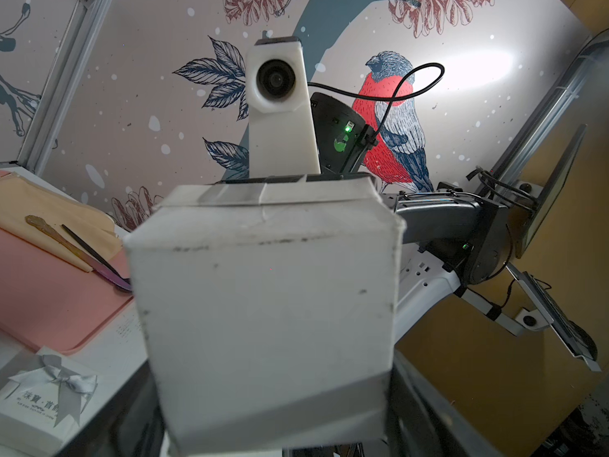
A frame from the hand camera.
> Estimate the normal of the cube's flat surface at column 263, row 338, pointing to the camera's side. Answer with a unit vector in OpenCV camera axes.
[0.16, 0.37, -0.92]
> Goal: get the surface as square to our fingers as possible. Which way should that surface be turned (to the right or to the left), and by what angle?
Turn it 3 degrees to the left.
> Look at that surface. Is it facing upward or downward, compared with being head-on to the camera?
Downward.
